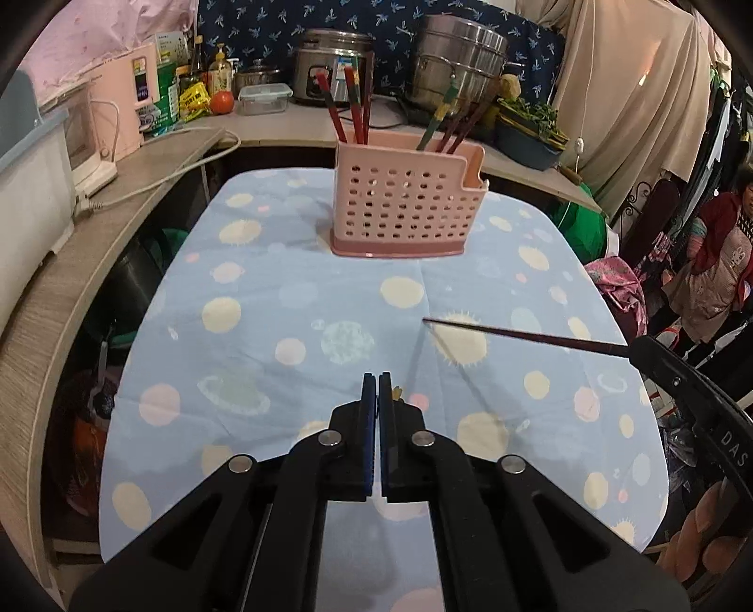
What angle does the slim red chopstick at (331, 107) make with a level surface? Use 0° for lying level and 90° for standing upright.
66°.
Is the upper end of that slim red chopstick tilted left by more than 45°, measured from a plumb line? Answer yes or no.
No.
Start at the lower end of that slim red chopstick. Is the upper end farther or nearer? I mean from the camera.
Nearer.
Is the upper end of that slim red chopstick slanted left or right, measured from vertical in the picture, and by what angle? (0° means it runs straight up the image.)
19° left.
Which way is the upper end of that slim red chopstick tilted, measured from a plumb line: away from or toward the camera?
Toward.
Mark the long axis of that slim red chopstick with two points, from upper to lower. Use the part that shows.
(318, 71) and (344, 143)
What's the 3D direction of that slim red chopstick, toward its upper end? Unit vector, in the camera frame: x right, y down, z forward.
x=-0.20, y=-0.42, z=-0.89
